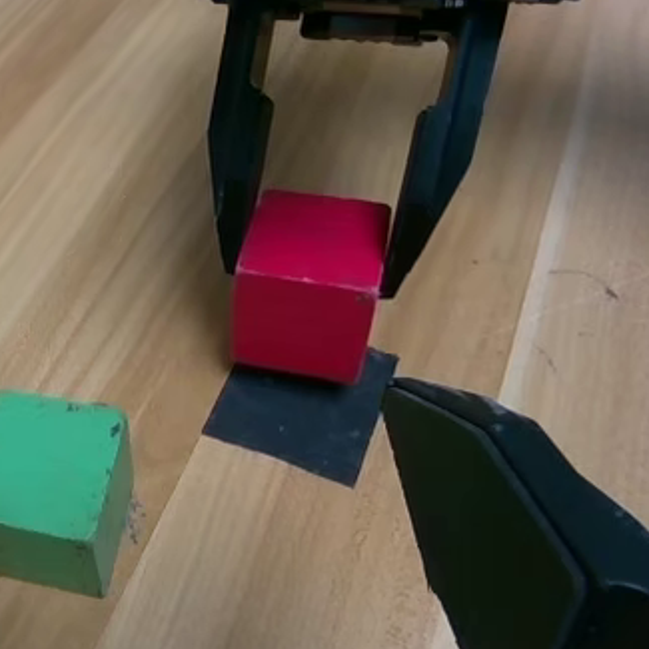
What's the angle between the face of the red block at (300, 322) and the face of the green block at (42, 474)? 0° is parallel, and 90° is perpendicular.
83°
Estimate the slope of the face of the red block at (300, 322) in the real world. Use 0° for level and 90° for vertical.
85°
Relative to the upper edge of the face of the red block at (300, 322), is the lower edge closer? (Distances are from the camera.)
no
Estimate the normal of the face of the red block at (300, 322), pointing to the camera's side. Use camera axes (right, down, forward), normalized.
(-0.14, 0.69, -0.71)
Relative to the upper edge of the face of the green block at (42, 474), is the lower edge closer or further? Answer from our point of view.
closer
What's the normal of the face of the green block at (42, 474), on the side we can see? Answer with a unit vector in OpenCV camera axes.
(0.14, -0.60, -0.79)
